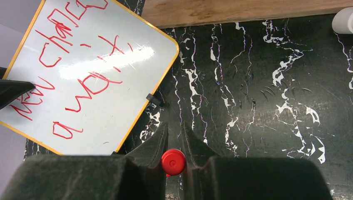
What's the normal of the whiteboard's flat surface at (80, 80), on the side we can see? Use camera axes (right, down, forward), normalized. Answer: (-0.04, 0.11, -0.99)
